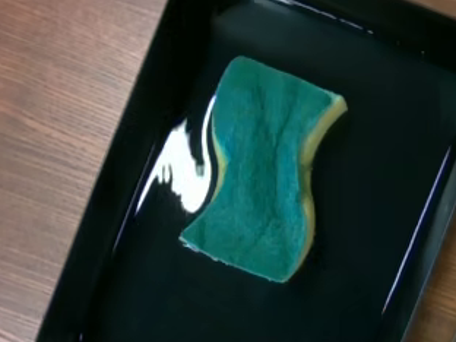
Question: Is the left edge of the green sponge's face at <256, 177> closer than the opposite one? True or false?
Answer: False

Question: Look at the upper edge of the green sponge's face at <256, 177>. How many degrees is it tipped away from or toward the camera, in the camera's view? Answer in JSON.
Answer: {"direction": "away", "degrees": 7}

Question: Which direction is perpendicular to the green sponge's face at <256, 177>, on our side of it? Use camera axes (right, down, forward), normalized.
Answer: (-0.23, -0.13, -0.97)

